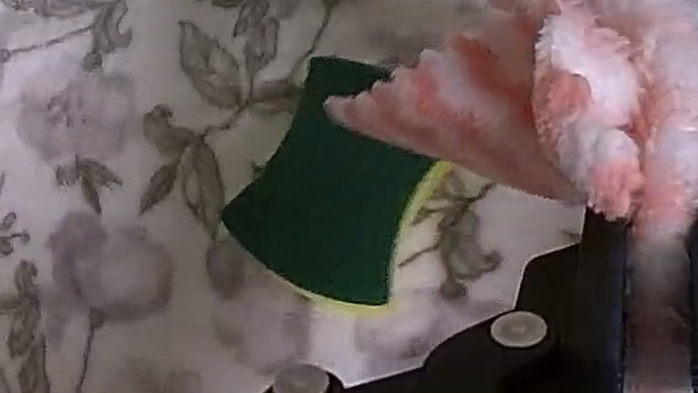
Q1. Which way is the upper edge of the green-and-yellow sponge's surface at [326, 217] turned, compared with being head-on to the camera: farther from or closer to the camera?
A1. Farther.

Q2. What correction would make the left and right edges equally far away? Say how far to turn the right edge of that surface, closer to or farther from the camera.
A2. Turn it 7 degrees farther from the camera.

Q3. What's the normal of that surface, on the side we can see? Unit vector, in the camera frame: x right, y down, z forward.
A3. x=-0.09, y=-0.28, z=-0.96

